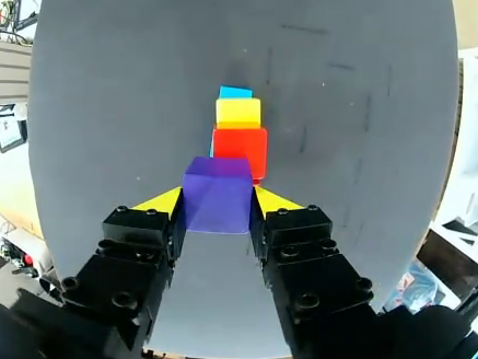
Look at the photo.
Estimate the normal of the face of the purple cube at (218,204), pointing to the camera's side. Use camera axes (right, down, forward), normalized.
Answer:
[0.02, 0.41, -0.91]
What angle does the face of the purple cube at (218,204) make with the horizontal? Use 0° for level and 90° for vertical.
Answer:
3°
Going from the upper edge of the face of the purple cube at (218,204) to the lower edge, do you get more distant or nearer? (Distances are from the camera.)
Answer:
more distant
